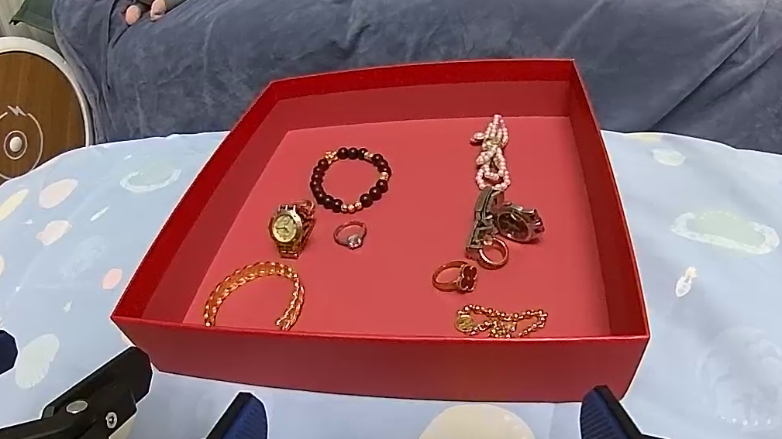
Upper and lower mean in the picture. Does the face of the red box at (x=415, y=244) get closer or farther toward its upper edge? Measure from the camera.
Farther

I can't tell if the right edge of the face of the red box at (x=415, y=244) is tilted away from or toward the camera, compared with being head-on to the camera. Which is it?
Toward

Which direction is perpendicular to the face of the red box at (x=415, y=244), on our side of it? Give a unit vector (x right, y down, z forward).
[-0.18, -0.73, -0.65]

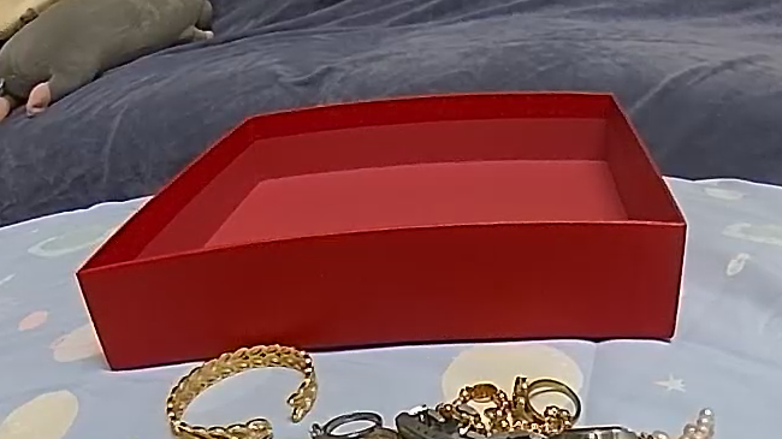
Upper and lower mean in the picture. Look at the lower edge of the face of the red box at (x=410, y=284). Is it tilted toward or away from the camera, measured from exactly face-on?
Away

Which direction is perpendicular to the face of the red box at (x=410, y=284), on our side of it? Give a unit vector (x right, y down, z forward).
[-0.13, 0.38, -0.92]

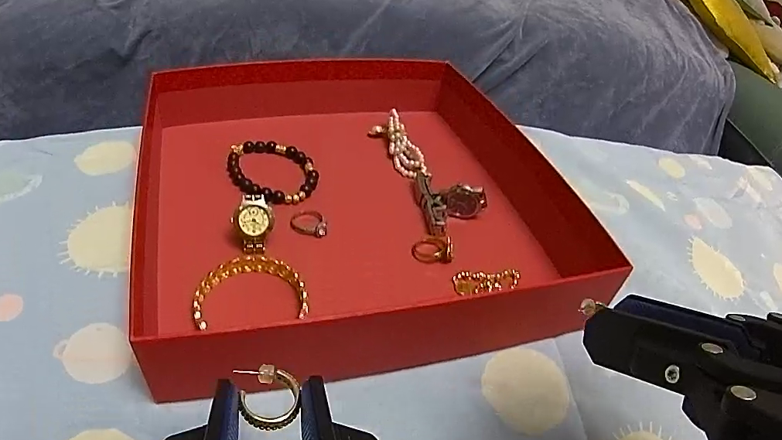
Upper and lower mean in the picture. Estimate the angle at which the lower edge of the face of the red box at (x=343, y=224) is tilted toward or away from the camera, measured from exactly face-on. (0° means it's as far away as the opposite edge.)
48 deg toward

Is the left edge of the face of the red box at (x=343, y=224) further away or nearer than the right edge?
Nearer

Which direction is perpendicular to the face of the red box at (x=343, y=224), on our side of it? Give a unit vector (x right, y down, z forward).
[0.18, -0.75, -0.64]

